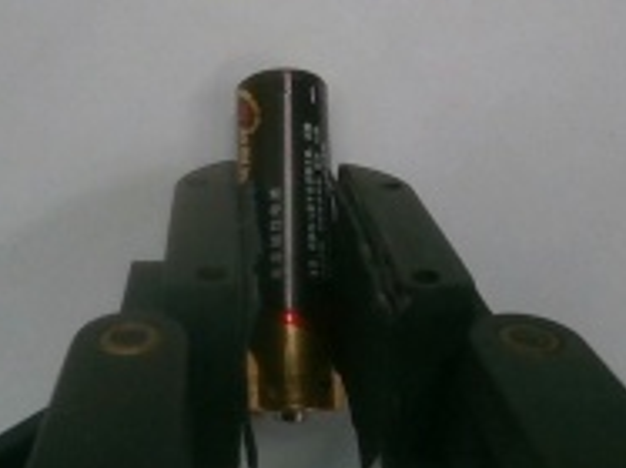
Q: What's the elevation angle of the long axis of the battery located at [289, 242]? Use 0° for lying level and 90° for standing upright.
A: 4°
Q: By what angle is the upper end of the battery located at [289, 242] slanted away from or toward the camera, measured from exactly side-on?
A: 7° away
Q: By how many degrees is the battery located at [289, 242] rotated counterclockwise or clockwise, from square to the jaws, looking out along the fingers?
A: 2° counterclockwise
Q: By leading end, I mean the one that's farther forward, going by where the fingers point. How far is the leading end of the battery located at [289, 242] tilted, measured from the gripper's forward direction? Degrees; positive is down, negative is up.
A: -61
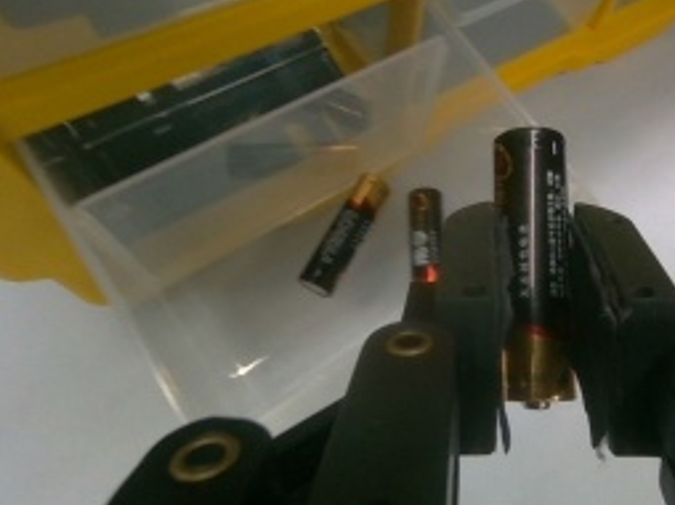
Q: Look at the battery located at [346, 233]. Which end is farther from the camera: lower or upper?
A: Upper
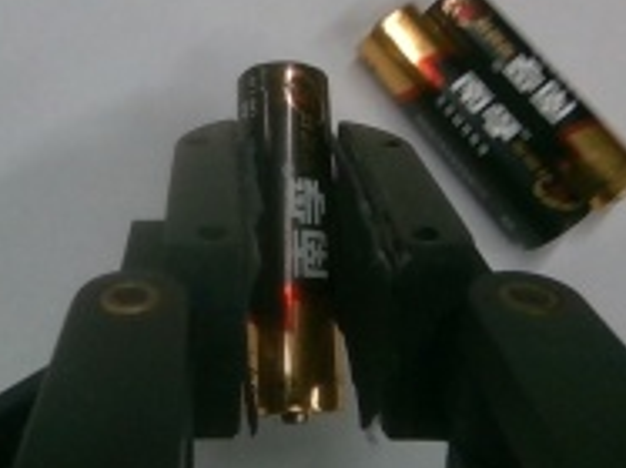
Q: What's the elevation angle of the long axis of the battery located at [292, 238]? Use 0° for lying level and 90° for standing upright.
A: 4°
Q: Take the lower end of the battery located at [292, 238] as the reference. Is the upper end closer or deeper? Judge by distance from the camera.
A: Deeper
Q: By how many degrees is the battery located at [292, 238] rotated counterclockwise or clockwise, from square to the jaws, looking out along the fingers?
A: 2° clockwise
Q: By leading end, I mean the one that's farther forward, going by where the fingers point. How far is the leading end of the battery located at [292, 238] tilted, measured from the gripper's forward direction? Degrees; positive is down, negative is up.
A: -54
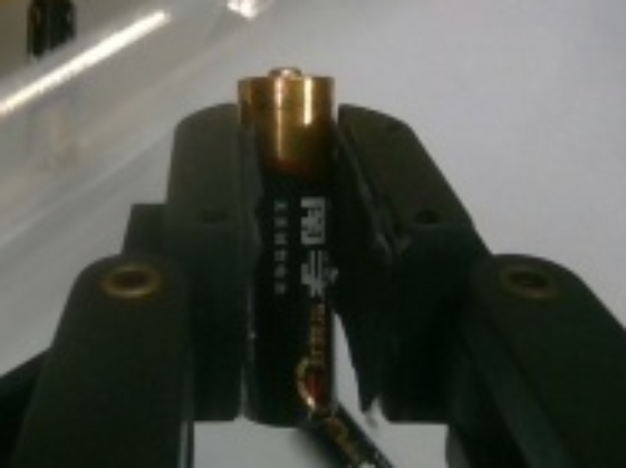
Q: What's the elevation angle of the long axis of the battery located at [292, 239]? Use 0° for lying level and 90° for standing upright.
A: 24°
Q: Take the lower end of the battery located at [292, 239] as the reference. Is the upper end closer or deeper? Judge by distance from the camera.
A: Closer
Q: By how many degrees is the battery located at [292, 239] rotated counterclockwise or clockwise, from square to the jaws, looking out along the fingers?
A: 1° counterclockwise
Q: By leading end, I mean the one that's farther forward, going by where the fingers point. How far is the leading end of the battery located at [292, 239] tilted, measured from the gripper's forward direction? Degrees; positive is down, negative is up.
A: -71
